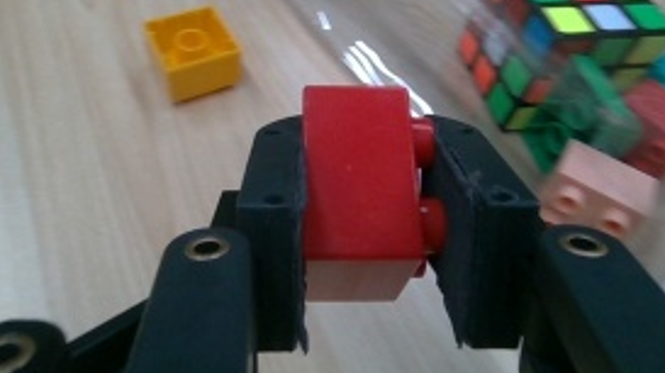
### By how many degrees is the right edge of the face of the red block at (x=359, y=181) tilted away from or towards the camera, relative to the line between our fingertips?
away from the camera by 1°

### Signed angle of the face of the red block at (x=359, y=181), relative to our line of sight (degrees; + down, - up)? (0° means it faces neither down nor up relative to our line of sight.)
-28

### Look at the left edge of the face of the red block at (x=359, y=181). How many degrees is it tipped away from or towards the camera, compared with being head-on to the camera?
towards the camera by 5°

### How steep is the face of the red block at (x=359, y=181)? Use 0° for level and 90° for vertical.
7°

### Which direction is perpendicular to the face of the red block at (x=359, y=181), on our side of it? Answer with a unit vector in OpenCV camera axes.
[0.04, -0.46, -0.89]

